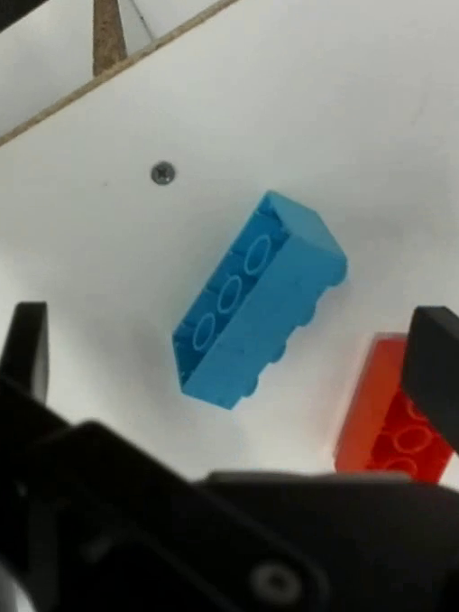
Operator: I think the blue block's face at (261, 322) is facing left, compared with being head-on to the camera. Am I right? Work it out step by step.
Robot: Normal (right, down, forward): (0.19, 0.57, -0.80)
Result: no
